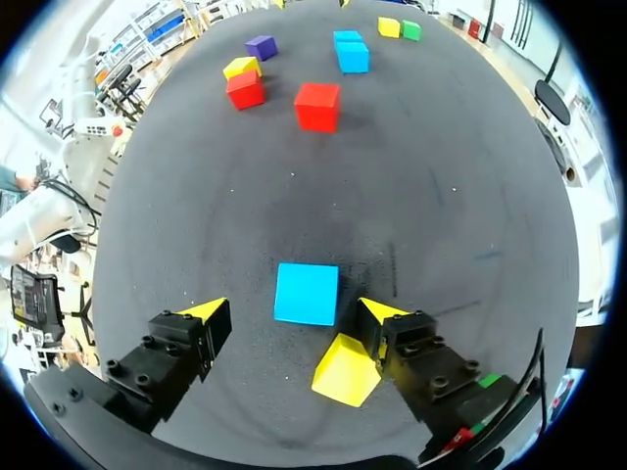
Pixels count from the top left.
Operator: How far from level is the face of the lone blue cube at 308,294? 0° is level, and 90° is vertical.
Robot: 4°.
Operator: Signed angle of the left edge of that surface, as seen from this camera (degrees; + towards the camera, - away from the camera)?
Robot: -7
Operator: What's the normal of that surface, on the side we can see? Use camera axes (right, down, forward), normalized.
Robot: [-0.09, -0.31, -0.95]
